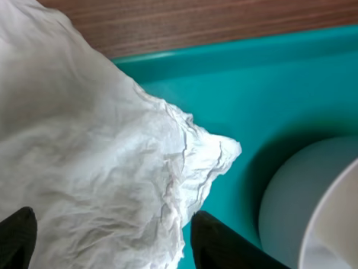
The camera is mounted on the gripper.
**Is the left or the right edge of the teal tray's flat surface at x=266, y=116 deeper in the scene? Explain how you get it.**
Normal (right, down, forward): [0.32, 0.14, -0.94]
Result: The right edge.

